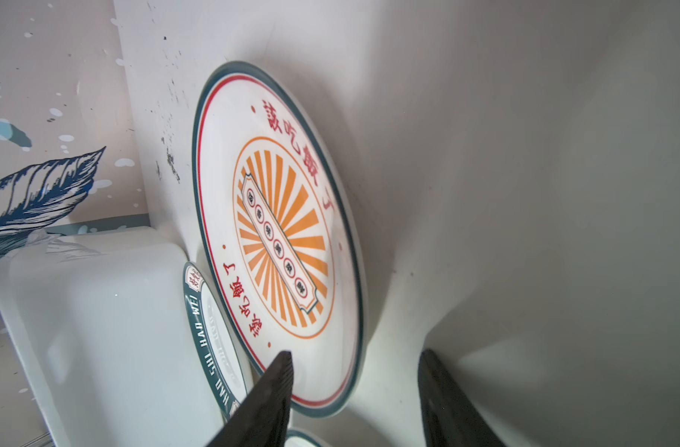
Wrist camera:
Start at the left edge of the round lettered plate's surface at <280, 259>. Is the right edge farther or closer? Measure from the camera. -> closer
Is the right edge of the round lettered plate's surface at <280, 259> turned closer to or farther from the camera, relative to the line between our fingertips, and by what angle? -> closer by 43 degrees
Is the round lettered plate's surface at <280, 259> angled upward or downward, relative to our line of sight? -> down
